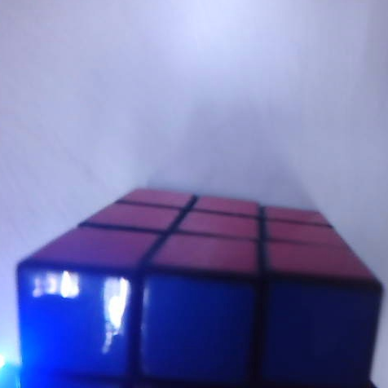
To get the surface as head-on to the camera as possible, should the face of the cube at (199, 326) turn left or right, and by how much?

turn it 5° right

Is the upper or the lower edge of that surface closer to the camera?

the upper edge

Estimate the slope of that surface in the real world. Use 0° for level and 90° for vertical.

6°

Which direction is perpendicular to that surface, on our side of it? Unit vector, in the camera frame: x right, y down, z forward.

x=-0.10, y=0.19, z=-0.98

